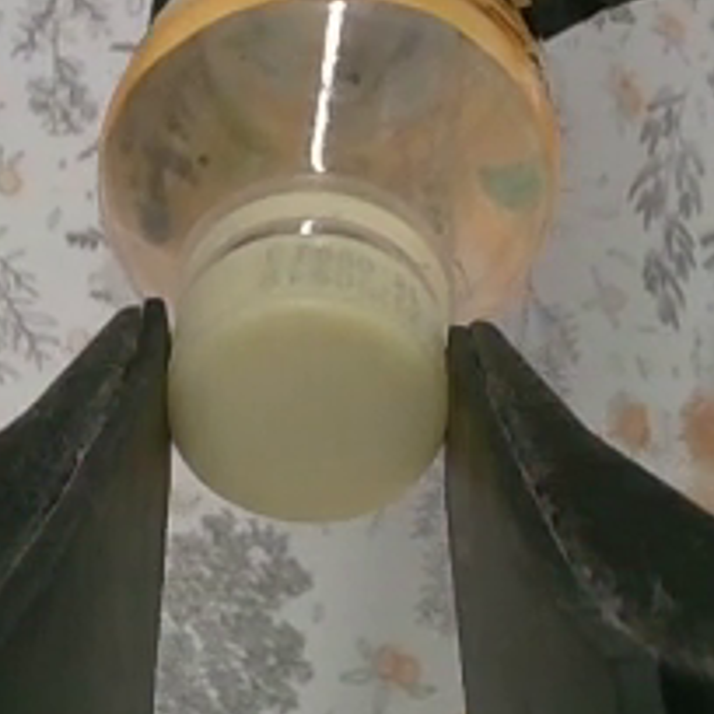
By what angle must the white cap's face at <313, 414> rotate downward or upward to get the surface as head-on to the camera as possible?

turn it 34° up

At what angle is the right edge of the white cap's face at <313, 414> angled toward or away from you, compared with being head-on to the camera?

0°

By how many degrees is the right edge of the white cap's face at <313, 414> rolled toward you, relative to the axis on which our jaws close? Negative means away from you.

-1

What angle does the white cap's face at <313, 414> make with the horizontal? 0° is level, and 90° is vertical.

51°

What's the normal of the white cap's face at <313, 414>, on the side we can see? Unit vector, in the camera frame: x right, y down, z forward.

(0.02, 0.52, -0.85)

